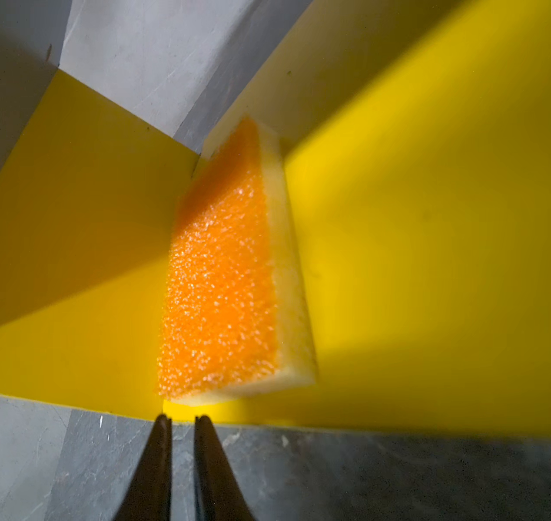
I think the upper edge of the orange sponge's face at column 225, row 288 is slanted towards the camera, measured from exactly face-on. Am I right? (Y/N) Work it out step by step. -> Normal (right, down, forward): x=-0.64, y=-0.35, z=-0.68
Result: N
